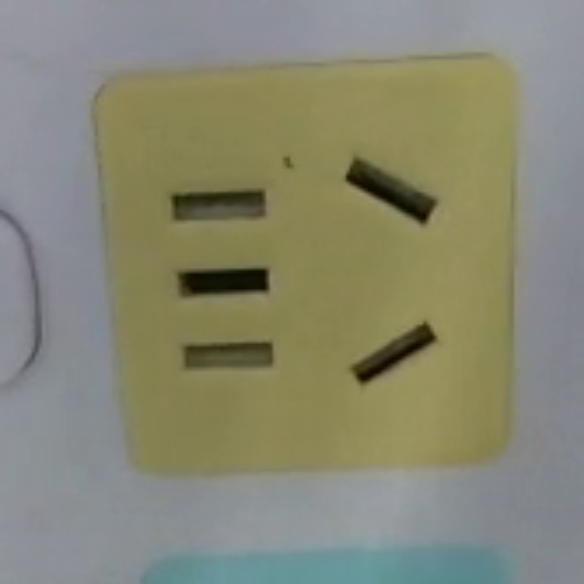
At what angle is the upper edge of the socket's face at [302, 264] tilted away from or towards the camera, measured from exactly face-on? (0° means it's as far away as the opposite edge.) towards the camera by 12°
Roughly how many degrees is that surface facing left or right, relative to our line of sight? left by 2°
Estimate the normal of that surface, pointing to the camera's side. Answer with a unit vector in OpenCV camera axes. (-0.03, 0.22, -0.97)
